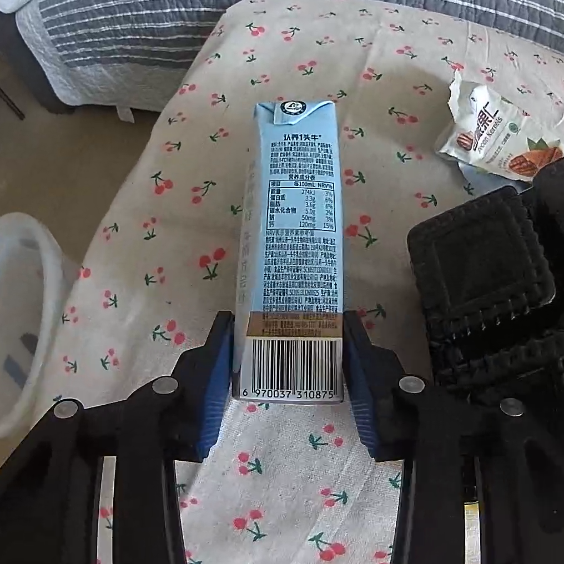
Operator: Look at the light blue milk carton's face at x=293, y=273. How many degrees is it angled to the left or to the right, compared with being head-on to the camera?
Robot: 1° to the left.
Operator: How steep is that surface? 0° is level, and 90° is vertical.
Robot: 7°.
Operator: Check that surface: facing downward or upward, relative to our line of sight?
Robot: Upward.
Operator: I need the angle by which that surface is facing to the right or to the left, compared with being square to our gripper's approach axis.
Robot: 2° to the left.
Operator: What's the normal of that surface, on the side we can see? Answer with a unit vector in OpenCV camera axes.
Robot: [-0.05, -0.22, -0.97]
